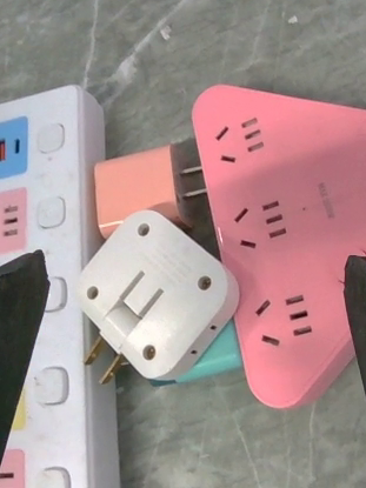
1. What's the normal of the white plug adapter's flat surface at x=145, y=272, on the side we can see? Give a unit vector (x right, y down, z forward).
[-0.42, -0.27, -0.87]
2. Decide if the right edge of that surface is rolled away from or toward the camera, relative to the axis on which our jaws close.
Toward the camera
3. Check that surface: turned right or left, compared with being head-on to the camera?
Left
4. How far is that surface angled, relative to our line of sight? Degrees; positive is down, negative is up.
-15
